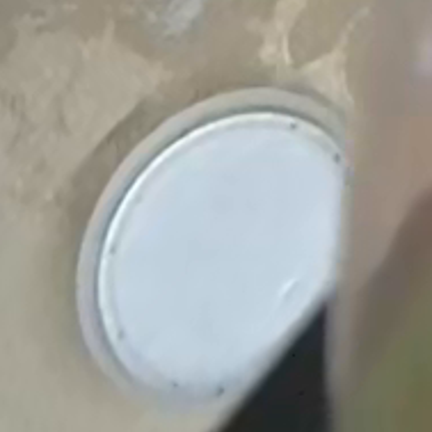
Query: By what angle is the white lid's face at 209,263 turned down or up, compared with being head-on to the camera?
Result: 11 degrees up
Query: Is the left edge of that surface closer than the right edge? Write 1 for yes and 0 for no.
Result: 0
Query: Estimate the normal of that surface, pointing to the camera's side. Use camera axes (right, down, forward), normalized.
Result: (-0.19, -0.21, -0.96)
